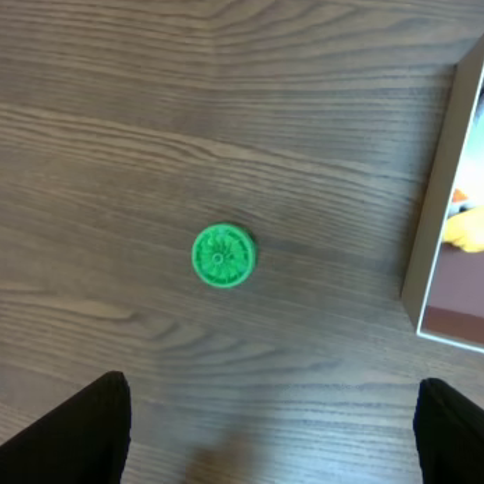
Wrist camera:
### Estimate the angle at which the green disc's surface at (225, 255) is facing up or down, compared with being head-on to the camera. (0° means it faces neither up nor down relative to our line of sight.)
7° down

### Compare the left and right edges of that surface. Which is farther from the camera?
left

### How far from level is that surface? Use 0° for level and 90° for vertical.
0°

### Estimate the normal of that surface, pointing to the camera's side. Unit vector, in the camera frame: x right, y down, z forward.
[-0.23, 0.09, -0.97]

